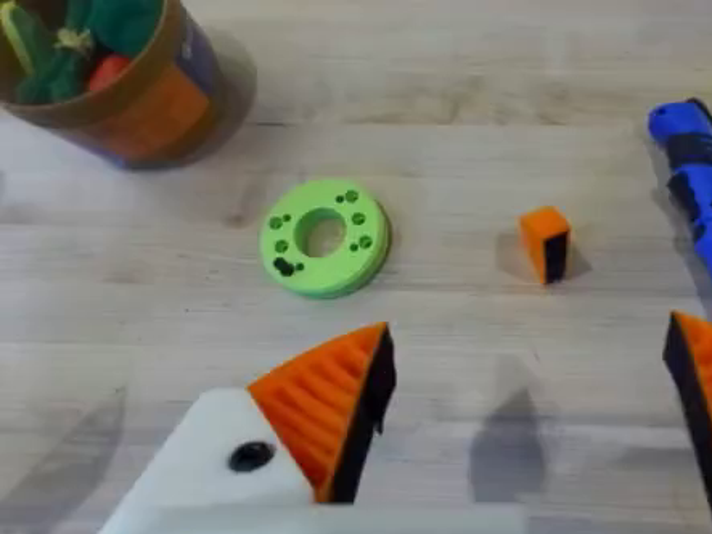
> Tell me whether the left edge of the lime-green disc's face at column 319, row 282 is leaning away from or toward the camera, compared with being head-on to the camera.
Away.
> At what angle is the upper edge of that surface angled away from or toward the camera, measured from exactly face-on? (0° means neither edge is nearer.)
17° away.
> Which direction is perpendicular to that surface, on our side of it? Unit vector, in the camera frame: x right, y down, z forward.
(-0.31, -0.30, -0.90)
